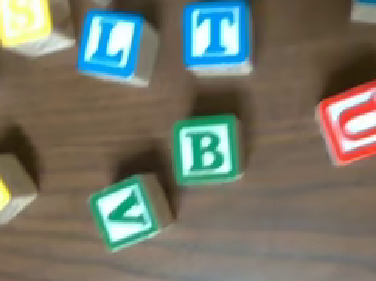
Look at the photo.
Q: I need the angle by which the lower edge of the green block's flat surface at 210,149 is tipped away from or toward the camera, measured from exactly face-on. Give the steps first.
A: Normal (right, down, forward): x=-0.24, y=-0.02, z=-0.97
Result: 0°
